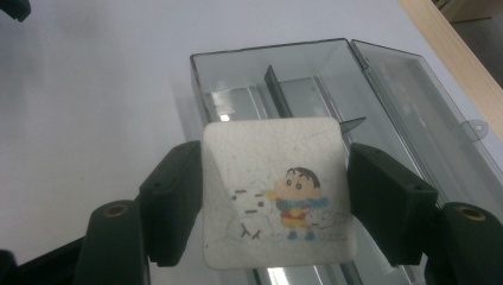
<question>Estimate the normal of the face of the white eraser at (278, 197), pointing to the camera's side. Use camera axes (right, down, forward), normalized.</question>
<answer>(0.00, -0.24, -0.97)</answer>
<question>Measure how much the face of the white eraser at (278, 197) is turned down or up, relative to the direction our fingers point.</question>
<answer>Up by 32°</answer>
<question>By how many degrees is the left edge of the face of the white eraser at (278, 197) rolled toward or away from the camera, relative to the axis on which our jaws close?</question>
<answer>0°</answer>
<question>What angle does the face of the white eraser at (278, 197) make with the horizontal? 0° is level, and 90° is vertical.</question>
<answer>15°</answer>
